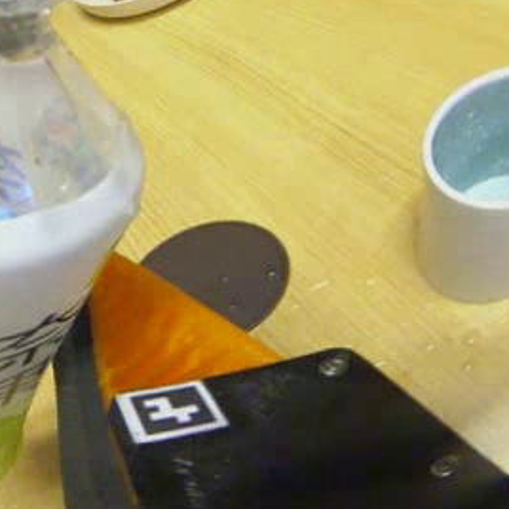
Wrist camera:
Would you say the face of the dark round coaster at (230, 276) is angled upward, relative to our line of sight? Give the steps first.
Normal (right, down, forward): (-0.25, -0.44, -0.86)
Result: Yes

